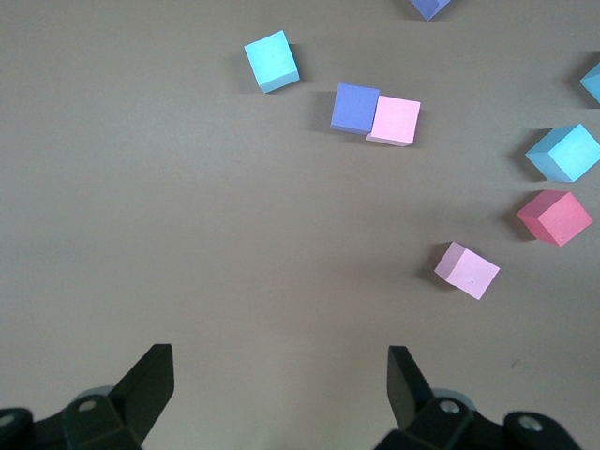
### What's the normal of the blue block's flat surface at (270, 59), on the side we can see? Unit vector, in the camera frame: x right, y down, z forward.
x=-0.03, y=0.17, z=-0.98

